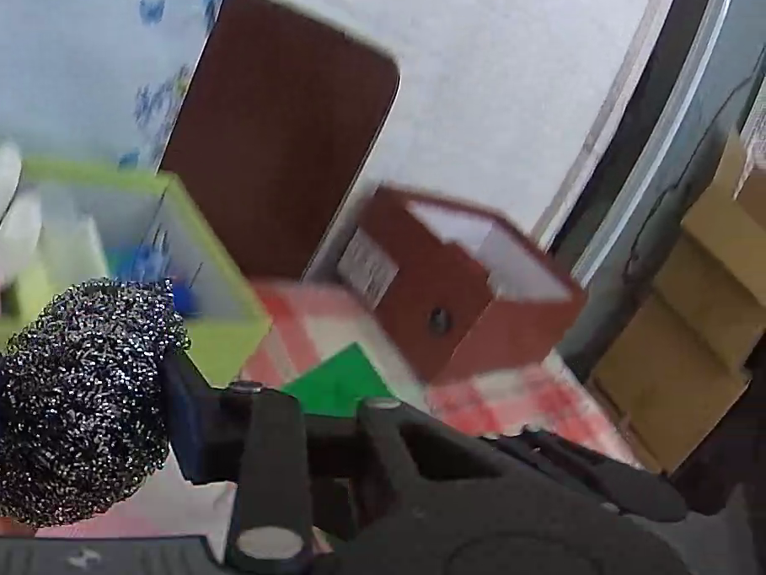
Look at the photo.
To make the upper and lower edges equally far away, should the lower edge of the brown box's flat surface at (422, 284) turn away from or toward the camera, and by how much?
turn it 1° away from the camera
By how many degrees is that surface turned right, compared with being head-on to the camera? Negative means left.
-34
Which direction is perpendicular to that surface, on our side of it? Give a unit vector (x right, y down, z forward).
[-0.61, -0.02, -0.79]
